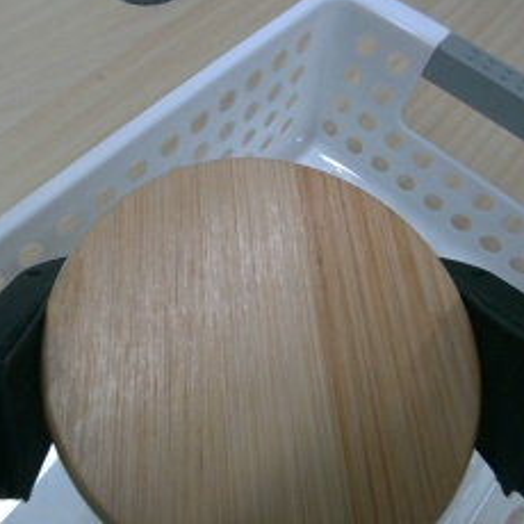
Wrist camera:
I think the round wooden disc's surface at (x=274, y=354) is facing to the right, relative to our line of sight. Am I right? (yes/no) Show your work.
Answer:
Normal (right, down, forward): x=0.12, y=-0.46, z=-0.88
Result: Yes.
